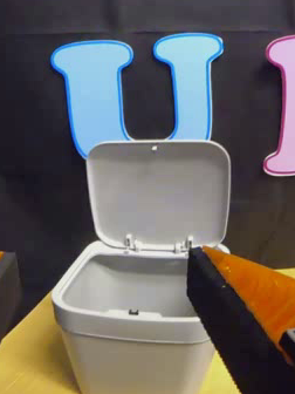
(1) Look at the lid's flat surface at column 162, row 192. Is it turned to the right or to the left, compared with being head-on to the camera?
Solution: Left.
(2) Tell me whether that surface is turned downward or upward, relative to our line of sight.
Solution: Down.
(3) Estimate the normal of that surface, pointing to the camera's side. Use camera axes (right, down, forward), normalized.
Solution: x=-0.20, y=0.53, z=-0.83
